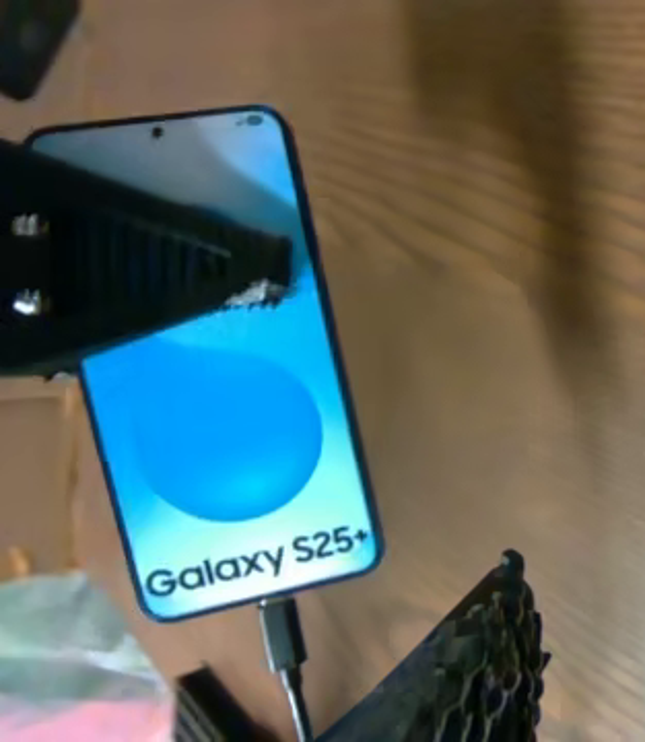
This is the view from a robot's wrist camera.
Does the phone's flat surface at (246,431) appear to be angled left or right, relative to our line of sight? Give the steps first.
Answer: Normal (right, down, forward): [-0.26, 0.02, -0.97]
Result: left
